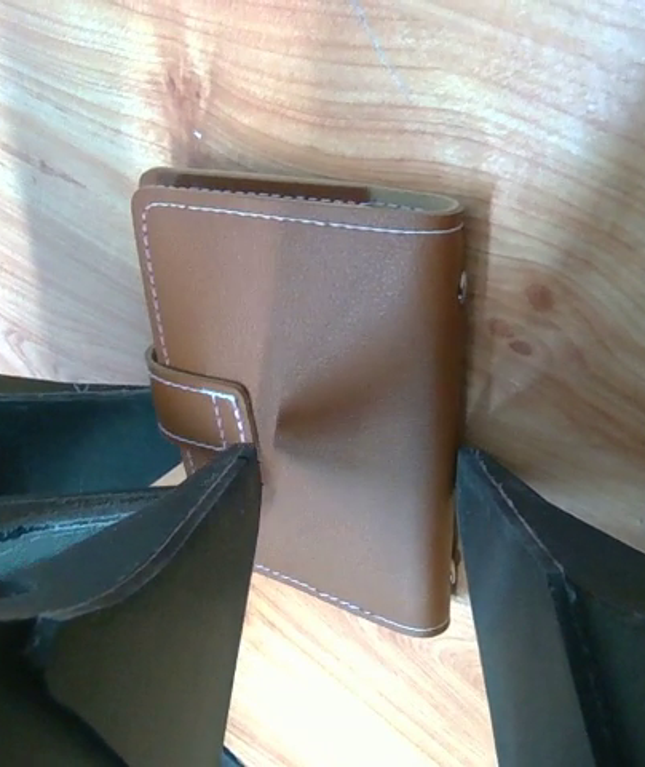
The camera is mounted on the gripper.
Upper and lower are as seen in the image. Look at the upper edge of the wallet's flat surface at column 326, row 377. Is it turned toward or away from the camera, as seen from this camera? Toward
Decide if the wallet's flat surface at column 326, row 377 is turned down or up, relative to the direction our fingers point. Up
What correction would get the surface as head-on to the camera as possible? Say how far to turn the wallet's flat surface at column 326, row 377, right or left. Turn it right by 33 degrees
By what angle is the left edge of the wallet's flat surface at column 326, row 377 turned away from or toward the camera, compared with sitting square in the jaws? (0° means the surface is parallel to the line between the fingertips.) Away by 26 degrees
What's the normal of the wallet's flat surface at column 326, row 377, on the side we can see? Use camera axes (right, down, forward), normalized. [-0.49, 0.45, -0.75]
